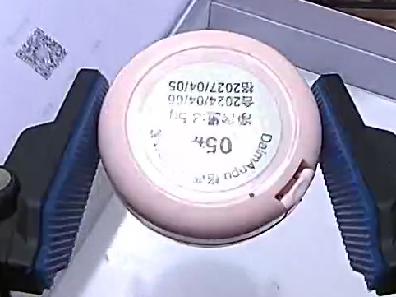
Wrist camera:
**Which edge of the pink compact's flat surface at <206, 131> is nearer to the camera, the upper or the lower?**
Lower

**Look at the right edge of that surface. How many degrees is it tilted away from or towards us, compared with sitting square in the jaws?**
Away by 1°

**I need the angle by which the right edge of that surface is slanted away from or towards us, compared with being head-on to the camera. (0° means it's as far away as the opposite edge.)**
Away by 2°

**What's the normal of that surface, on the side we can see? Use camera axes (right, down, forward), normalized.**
x=0.02, y=-0.29, z=-0.96

